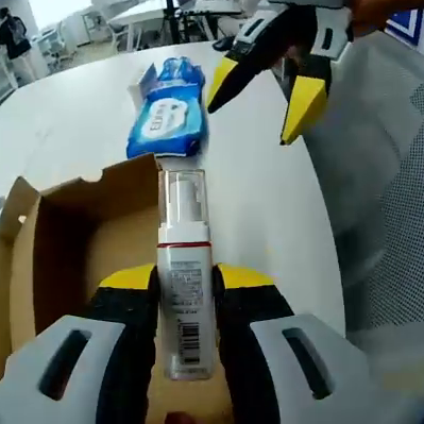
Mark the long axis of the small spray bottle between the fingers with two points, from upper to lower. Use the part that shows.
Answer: 181,171 and 190,379
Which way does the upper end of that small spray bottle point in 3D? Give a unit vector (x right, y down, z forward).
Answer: x=-0.08, y=-0.97, z=0.22
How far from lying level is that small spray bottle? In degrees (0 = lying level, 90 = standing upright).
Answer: 16 degrees
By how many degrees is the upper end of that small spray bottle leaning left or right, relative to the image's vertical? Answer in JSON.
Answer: {"direction": "left", "degrees": 2}
